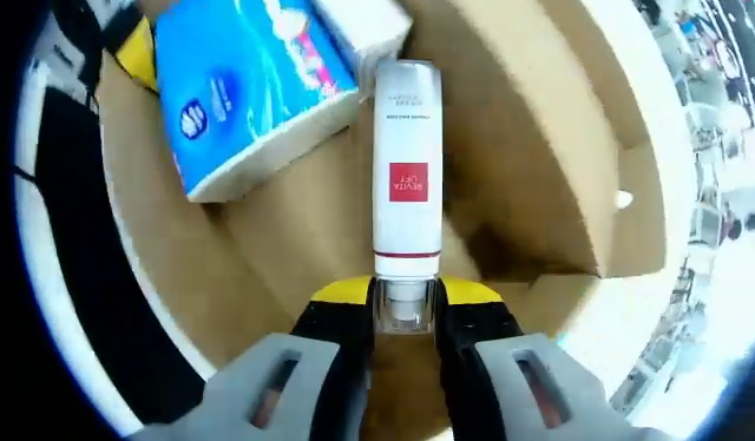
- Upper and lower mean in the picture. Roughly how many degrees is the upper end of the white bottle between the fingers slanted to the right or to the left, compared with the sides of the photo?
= 0 degrees
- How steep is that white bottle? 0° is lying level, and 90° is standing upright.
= 9 degrees
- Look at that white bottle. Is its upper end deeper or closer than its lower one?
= Closer
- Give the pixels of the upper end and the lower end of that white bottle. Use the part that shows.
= (406, 60) and (405, 333)
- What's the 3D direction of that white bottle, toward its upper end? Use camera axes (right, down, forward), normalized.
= x=-0.01, y=-0.97, z=-0.24
